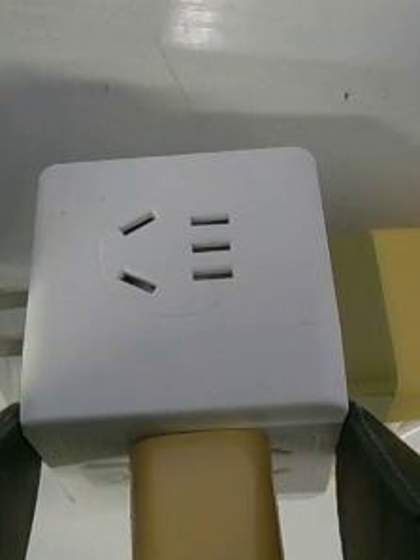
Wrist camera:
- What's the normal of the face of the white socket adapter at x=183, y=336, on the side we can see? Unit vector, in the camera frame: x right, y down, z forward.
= (-0.05, -0.56, -0.83)
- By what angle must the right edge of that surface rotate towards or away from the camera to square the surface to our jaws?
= Turn it away from the camera by 2°.
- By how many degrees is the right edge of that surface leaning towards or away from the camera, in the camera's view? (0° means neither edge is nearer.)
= Towards by 5°.
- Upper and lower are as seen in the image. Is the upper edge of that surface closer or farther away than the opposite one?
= Farther away.
